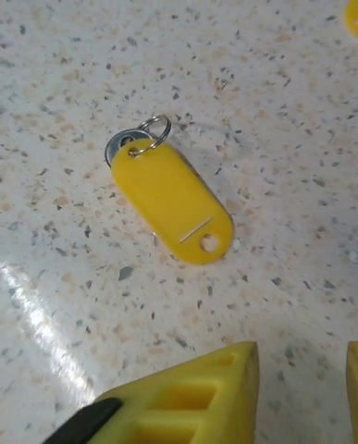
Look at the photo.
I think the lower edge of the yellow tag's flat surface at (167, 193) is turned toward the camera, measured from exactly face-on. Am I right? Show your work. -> Normal (right, down, forward): (-0.11, -0.24, -0.96)
Result: yes
